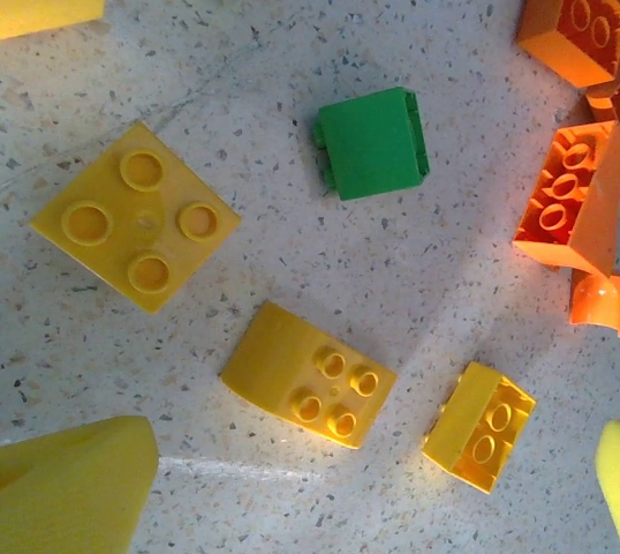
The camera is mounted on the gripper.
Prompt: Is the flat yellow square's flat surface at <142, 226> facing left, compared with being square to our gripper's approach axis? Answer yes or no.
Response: No

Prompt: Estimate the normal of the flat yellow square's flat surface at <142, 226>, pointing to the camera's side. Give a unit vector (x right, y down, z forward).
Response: x=0.44, y=0.14, z=-0.89

